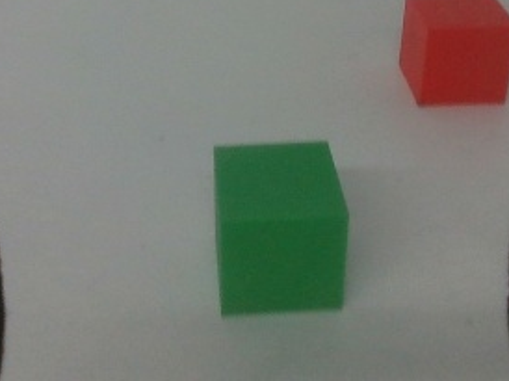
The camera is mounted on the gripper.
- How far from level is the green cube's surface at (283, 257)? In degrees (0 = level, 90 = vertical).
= 86 deg
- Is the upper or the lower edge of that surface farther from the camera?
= the lower edge
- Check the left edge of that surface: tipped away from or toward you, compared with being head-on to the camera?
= toward me
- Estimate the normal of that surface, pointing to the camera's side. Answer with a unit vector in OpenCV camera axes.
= x=0.09, y=0.65, z=-0.75
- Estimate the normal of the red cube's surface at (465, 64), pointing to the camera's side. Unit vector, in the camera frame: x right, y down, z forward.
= x=0.05, y=0.72, z=-0.69
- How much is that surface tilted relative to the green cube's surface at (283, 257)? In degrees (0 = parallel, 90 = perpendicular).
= 6 deg
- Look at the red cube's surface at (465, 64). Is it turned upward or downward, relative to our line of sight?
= downward
